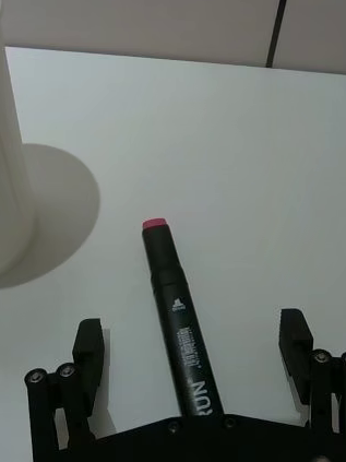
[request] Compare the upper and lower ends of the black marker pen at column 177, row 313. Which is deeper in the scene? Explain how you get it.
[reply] Ends: upper column 153, row 218; lower column 203, row 419
Axis, lower to upper (right, down, forward): (-0.22, -0.78, 0.59)
Result: the upper end
